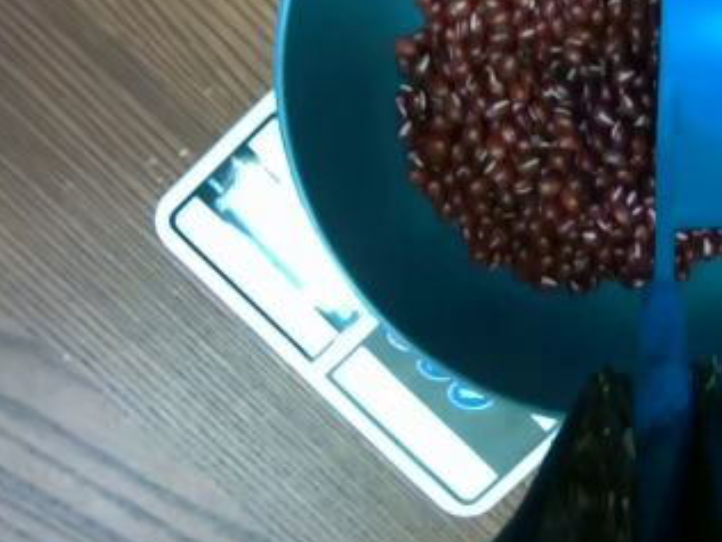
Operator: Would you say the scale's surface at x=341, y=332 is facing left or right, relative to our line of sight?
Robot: left
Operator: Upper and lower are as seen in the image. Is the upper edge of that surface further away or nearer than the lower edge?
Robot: nearer
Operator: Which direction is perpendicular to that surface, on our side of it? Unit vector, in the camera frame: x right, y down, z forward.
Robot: (-0.36, 0.25, -0.90)
